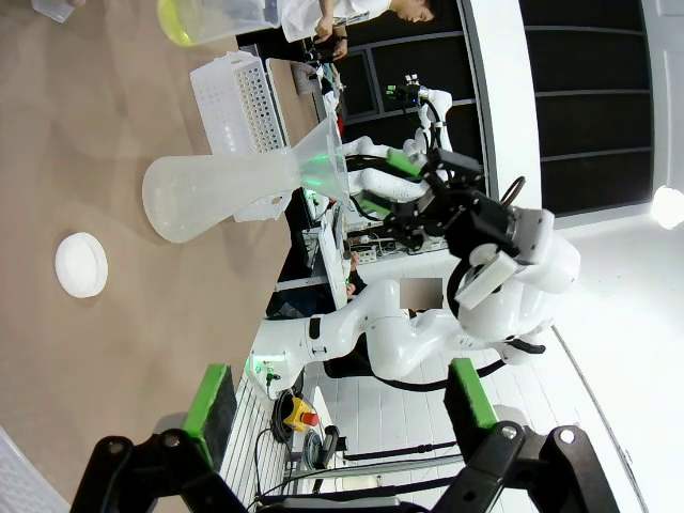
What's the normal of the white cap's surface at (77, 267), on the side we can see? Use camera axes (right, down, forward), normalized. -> x=0.97, y=-0.08, z=-0.23
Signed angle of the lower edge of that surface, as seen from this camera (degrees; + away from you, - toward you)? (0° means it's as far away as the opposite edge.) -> -5
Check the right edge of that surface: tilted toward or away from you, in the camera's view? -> Away
